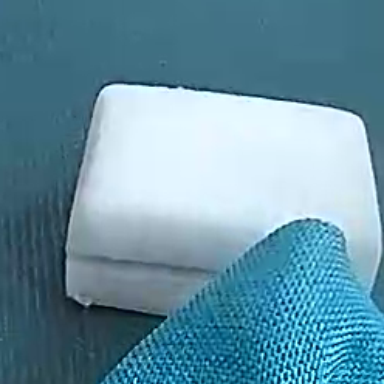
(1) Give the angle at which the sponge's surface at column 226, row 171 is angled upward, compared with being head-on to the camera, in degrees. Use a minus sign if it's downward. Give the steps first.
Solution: Normal (right, down, forward): [0.15, -0.73, -0.66]
Result: 49
